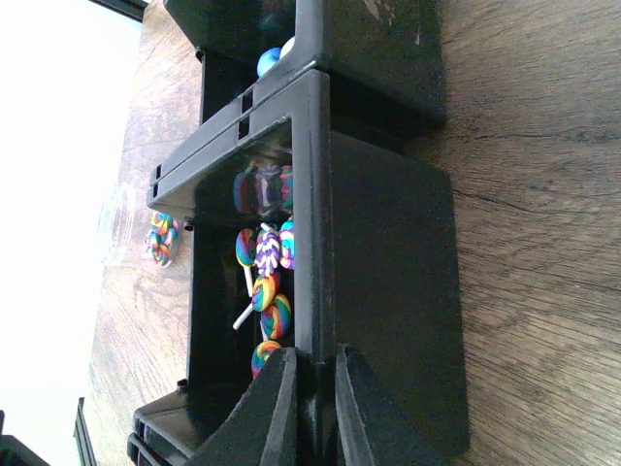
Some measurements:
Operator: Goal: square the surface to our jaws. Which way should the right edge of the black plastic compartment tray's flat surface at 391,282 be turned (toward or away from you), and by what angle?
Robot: turn it toward me by 43°
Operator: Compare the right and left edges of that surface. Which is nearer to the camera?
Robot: left
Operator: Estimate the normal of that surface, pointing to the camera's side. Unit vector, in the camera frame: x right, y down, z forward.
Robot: [0.68, -0.12, -0.72]
